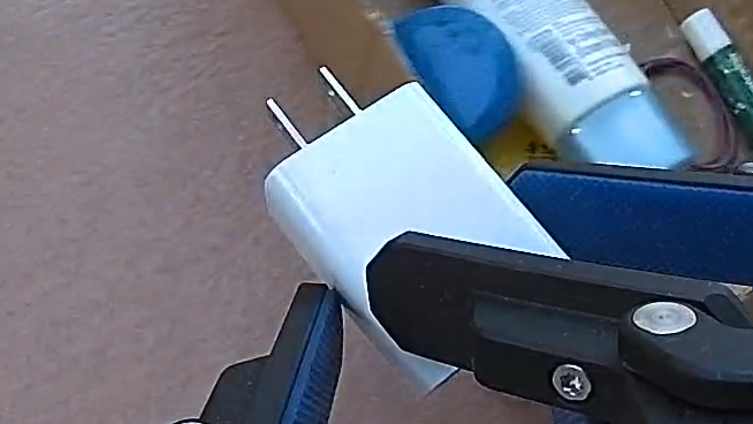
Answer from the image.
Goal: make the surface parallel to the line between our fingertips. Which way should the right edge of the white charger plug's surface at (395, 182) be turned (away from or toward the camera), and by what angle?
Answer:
turn it 10° toward the camera
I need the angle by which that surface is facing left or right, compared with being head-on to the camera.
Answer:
8° right
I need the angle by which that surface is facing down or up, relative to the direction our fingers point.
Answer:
43° up
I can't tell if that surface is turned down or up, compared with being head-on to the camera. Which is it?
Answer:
up
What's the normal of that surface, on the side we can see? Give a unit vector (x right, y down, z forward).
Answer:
(0.10, -0.34, -0.93)
